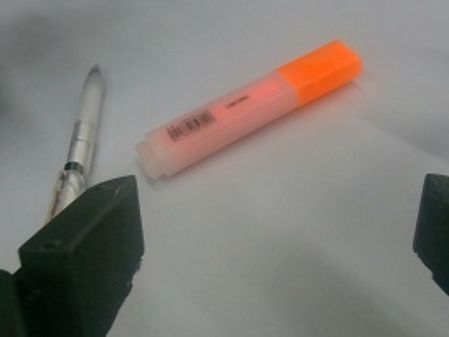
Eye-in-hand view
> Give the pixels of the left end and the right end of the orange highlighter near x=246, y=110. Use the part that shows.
x=141, y=164 and x=357, y=53
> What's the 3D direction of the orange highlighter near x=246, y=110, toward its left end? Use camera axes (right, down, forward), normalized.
x=-0.87, y=0.47, z=-0.13
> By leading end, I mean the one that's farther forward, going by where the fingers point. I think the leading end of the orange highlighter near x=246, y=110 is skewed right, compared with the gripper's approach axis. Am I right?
Yep.
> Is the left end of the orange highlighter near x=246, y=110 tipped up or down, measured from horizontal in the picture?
Down.
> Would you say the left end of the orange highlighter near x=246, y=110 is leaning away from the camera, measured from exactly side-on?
Nope.
